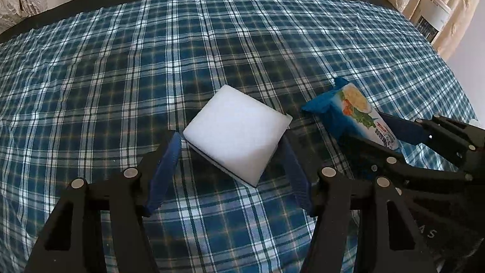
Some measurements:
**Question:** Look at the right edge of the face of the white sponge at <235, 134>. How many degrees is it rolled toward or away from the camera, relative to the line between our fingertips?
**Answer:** 0 degrees.

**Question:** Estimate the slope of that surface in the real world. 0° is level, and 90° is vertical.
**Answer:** 5 degrees.

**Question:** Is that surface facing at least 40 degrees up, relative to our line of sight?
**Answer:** No.

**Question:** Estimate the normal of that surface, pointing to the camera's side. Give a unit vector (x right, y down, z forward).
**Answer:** [0.06, -0.35, -0.93]

